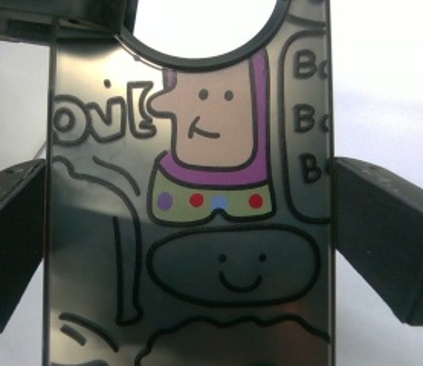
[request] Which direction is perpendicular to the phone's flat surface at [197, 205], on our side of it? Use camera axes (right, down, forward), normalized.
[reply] [0.12, -0.01, -0.99]
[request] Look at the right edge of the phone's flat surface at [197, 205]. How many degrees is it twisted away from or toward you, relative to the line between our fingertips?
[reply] 2 degrees toward
